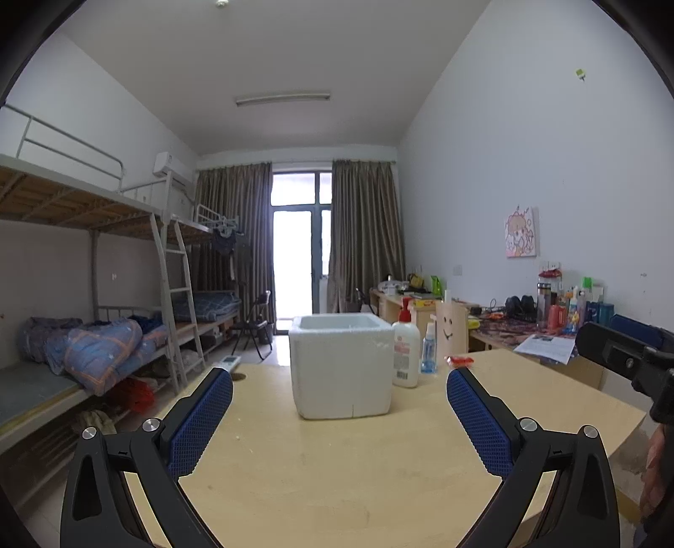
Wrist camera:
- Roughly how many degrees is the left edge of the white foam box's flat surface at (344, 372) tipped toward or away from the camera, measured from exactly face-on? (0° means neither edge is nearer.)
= Toward by 8°
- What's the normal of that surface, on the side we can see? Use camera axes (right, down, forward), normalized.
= x=0.11, y=0.00, z=-0.99
